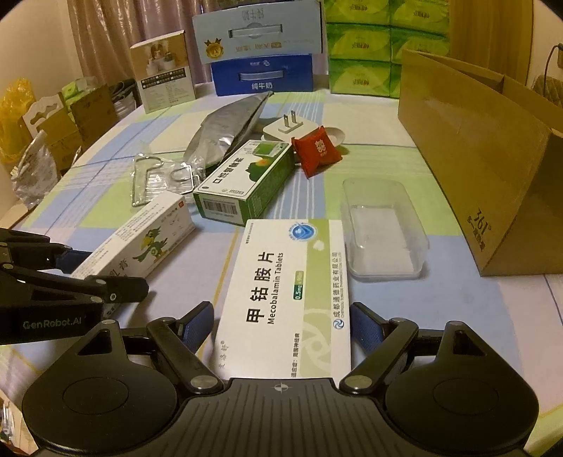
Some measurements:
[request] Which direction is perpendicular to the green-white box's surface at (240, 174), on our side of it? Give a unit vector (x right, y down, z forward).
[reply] x=-0.07, y=-0.73, z=-0.68
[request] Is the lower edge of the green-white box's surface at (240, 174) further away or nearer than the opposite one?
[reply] nearer
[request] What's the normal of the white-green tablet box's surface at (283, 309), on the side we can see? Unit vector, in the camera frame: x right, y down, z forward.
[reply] x=-0.07, y=-0.73, z=-0.68
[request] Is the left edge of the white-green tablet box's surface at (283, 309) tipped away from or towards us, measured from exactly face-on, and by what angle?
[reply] away by 4 degrees
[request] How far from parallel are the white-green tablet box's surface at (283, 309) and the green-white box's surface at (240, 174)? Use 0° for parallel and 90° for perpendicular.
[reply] 0 degrees
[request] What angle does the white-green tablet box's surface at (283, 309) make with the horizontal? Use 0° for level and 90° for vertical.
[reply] 1 degree
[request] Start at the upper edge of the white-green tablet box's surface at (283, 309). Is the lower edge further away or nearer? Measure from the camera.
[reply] nearer
